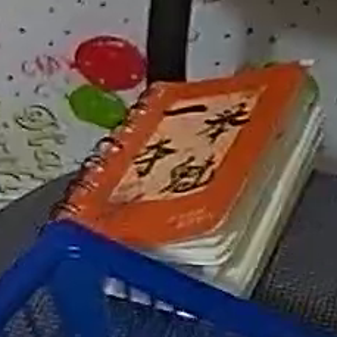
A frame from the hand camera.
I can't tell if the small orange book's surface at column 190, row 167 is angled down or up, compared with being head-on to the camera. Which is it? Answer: up
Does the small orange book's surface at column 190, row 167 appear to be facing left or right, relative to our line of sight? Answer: left
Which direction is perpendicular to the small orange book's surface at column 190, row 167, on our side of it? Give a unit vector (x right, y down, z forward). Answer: x=-0.35, y=-0.81, z=-0.48
